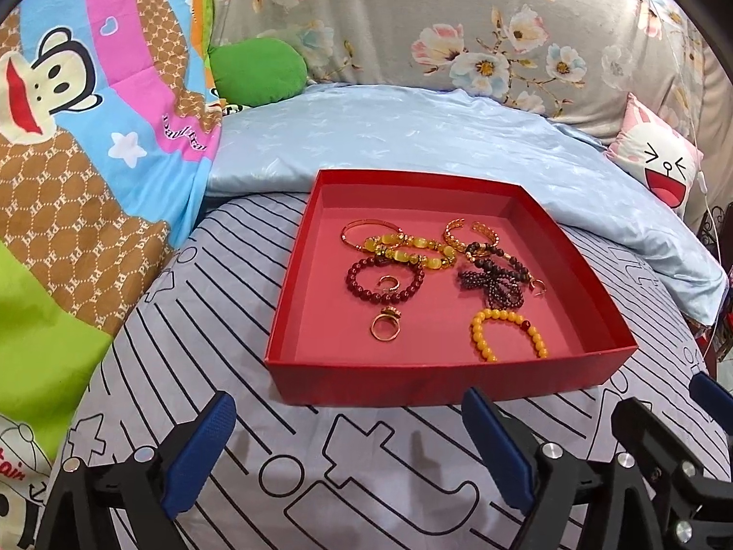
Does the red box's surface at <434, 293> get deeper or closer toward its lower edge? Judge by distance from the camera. closer
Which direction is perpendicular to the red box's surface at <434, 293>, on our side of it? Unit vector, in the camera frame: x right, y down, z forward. x=0.03, y=-0.75, z=-0.66
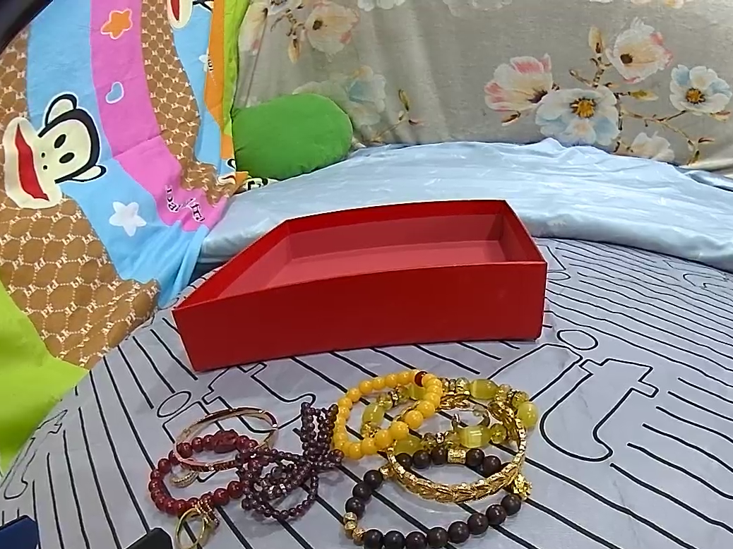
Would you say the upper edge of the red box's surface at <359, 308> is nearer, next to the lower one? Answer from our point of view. yes
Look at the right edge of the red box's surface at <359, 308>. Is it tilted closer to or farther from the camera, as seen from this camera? closer
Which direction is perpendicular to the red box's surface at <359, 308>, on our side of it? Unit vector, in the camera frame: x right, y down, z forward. x=-0.16, y=0.33, z=-0.93
